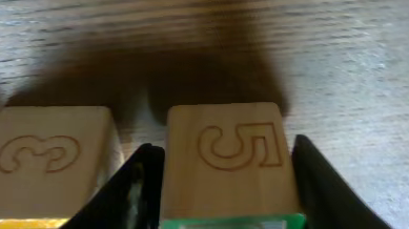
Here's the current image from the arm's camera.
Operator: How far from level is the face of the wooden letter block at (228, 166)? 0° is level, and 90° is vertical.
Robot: 88°
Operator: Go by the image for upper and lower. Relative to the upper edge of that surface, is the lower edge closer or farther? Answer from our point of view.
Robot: closer
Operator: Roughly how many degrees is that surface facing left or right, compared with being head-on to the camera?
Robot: right by 3°
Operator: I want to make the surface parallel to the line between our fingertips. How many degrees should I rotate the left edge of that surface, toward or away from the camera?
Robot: 0°
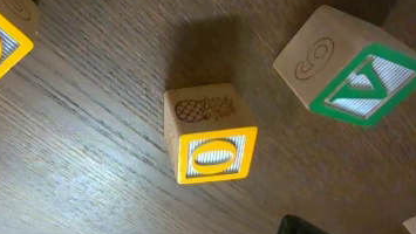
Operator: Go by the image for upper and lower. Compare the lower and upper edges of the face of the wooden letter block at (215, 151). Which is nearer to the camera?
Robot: the upper edge
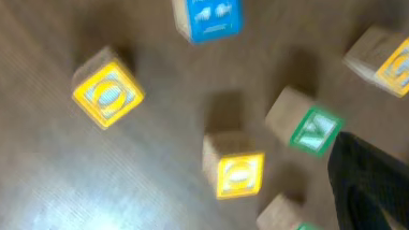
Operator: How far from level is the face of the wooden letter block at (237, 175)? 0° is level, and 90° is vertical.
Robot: 0°
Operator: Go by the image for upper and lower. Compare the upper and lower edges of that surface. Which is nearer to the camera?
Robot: the upper edge
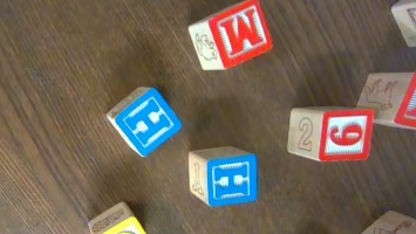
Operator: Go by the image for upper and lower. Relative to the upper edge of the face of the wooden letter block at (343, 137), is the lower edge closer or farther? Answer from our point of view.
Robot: farther
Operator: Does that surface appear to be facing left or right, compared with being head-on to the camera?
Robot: right
